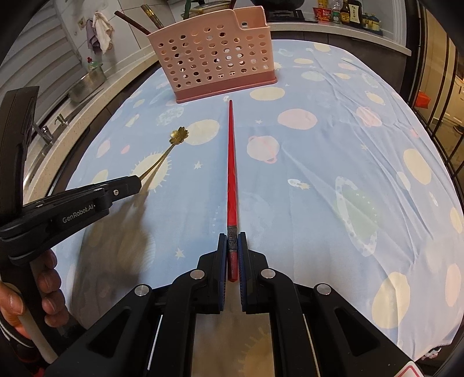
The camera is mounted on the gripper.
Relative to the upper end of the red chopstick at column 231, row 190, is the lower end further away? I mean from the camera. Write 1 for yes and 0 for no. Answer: 0
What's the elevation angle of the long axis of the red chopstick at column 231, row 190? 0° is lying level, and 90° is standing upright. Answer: 4 degrees
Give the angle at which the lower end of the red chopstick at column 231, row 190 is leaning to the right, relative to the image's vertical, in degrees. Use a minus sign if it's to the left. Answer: 1
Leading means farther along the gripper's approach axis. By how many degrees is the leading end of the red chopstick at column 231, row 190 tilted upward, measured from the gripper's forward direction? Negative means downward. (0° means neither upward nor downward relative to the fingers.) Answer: 40
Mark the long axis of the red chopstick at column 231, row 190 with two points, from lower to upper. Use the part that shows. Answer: column 233, row 281 and column 231, row 100
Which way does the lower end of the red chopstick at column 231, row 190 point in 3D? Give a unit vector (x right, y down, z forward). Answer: x=0.01, y=0.80, z=-0.60
